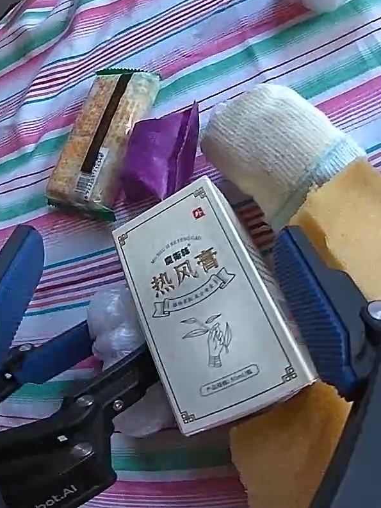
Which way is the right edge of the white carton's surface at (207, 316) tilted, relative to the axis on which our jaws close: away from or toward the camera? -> toward
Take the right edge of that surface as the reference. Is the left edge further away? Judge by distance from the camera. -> yes
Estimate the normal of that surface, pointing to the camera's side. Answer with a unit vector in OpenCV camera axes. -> [-0.41, -0.25, -0.88]
